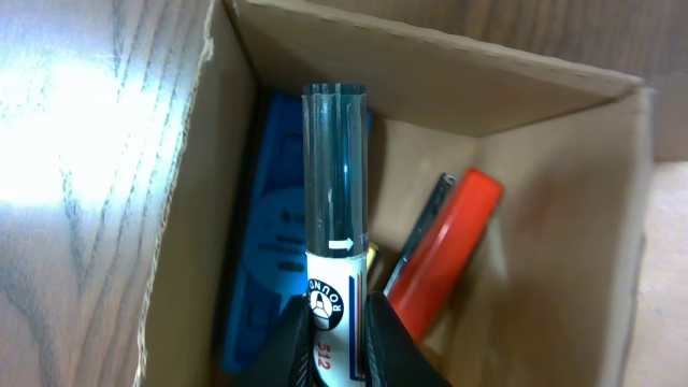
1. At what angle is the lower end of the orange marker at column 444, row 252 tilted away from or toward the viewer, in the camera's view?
4 degrees away
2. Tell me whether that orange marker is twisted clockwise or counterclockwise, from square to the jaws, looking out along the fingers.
CW
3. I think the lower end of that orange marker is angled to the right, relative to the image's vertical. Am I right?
no
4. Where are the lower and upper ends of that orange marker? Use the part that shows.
column 399, row 329 and column 488, row 175
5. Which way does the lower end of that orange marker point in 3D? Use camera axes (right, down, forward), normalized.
x=-0.48, y=0.87, z=0.06
